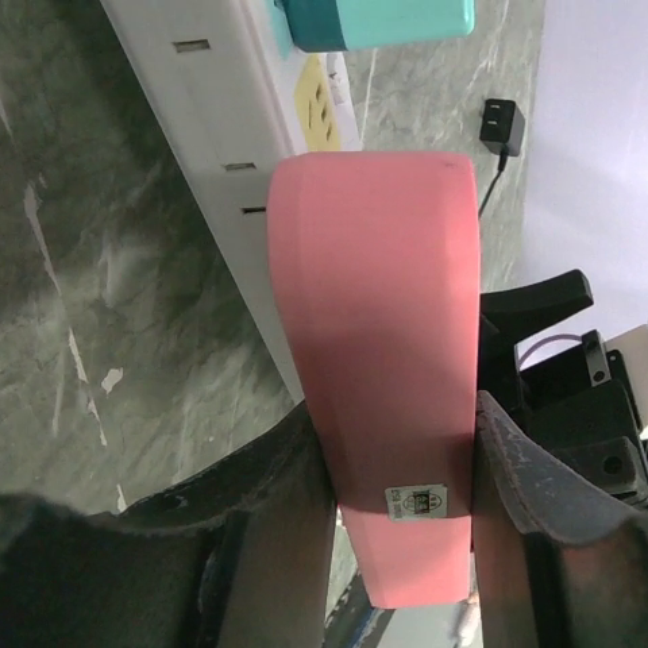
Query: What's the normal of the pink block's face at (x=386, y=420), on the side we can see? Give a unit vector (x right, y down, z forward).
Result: (-0.09, 0.70, -0.71)
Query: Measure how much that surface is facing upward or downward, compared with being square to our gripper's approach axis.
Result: upward by 6 deg
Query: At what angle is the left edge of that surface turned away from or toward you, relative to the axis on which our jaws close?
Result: toward me by 3 deg
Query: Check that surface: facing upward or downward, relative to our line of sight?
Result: downward
